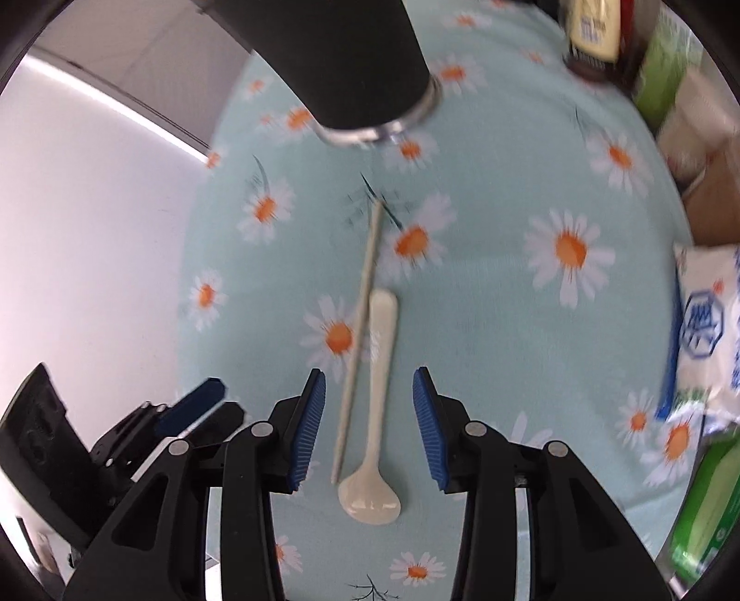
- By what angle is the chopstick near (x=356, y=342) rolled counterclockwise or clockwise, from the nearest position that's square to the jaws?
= clockwise by 9 degrees
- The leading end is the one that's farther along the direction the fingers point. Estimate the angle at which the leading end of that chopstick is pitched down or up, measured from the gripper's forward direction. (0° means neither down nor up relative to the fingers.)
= up by 70 degrees
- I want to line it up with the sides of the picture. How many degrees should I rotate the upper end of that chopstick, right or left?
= turn it left by 9 degrees
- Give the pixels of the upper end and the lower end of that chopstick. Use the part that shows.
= (x=379, y=199) and (x=334, y=484)
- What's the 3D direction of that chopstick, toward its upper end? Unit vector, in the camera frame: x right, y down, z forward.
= (0.15, -0.98, 0.12)
